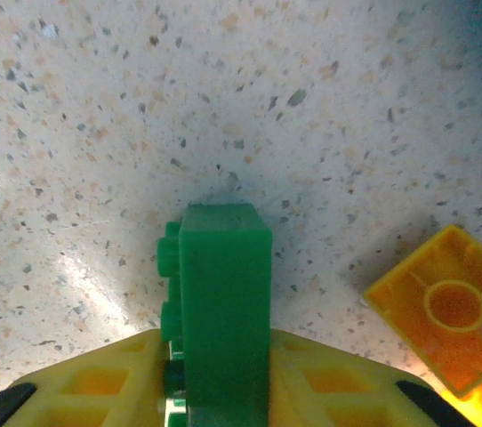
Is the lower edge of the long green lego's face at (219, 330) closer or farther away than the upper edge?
Farther away

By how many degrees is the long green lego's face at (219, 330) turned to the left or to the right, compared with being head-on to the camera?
Right by 4°

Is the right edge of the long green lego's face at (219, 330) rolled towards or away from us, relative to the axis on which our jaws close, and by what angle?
Away by 2°

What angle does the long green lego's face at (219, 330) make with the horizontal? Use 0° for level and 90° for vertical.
2°

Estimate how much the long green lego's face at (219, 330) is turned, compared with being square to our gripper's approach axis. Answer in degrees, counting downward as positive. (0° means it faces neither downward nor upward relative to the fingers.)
-15

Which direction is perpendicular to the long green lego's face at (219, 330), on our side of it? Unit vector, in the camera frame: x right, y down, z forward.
(0.12, 0.19, -0.97)

